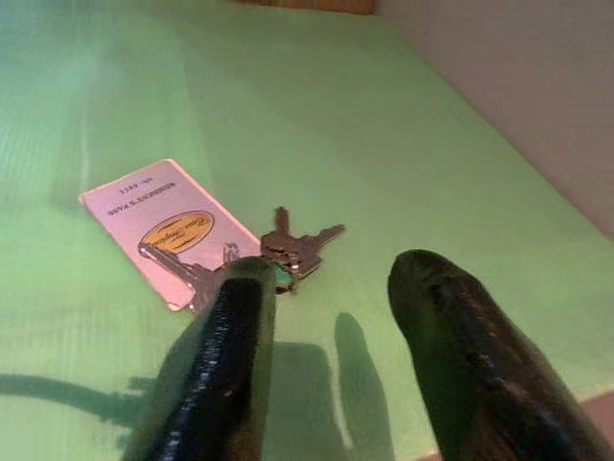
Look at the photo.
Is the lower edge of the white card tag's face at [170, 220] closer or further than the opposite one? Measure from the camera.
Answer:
closer
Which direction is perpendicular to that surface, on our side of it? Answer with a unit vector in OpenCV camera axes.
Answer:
(0.21, -0.68, -0.70)
